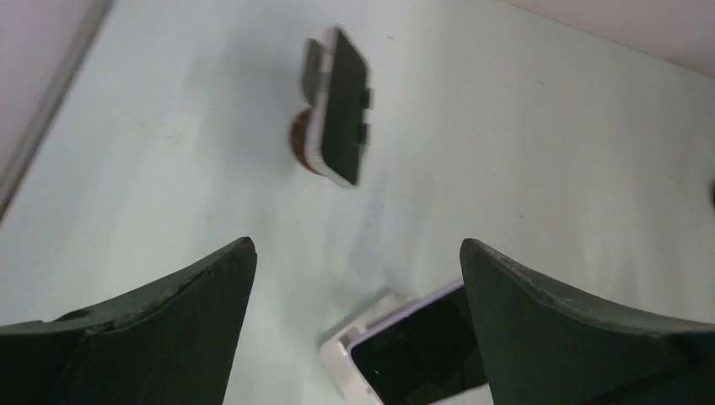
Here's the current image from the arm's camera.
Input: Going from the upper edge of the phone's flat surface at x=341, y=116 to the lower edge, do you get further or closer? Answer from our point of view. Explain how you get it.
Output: Normal (right, down, forward): x=0.87, y=-0.07, z=-0.49
Result: Closer
